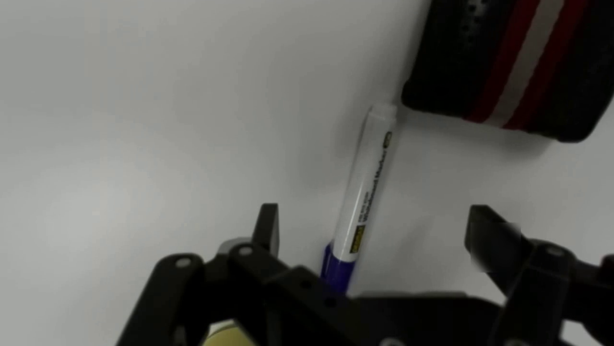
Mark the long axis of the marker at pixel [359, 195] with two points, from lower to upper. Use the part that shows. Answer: [333, 290] and [384, 102]
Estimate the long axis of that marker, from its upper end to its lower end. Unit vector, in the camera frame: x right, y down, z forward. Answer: x=-0.18, y=0.91, z=0.36
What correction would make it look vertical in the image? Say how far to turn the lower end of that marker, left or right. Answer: turn it 15° right
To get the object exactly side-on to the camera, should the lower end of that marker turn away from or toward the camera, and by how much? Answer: turn it 25° toward the camera
